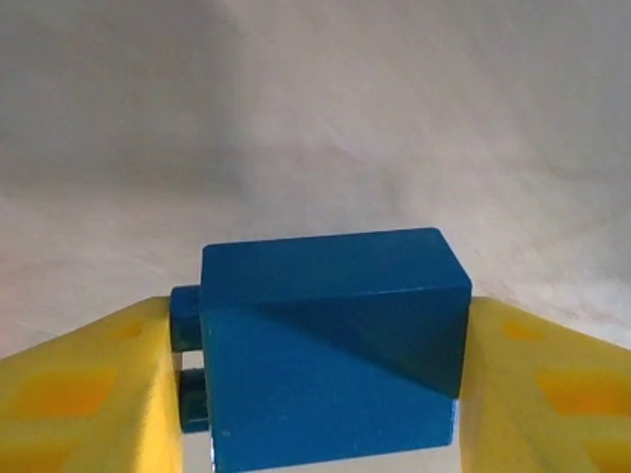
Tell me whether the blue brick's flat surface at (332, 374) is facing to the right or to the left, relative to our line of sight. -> Right.
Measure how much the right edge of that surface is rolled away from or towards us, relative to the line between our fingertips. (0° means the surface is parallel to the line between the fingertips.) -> Away by 8°.
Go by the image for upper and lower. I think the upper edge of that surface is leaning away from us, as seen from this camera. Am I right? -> Nope.
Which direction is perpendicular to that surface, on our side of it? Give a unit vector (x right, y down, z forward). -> x=0.14, y=0.51, z=-0.85
